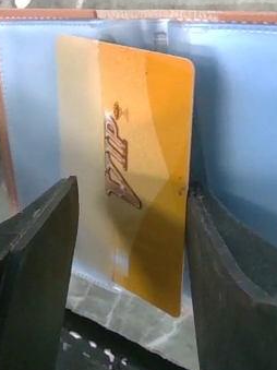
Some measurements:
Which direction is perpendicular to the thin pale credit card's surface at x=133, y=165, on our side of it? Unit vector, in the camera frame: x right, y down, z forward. [-0.65, 0.34, -0.68]
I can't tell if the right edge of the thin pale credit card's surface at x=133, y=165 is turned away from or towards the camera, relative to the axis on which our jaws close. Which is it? Towards the camera.
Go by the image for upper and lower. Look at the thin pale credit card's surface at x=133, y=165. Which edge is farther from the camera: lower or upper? The lower edge.
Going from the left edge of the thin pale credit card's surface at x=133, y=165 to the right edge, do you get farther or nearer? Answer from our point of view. Nearer.
